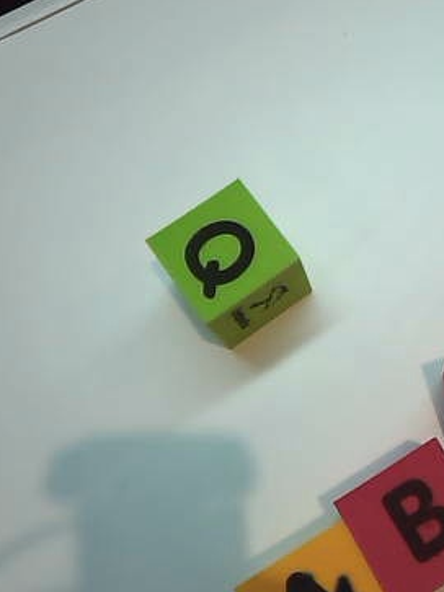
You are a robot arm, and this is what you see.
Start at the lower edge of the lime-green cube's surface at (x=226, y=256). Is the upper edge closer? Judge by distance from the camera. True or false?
False

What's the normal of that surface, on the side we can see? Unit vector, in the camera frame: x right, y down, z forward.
[-0.23, -0.28, -0.93]

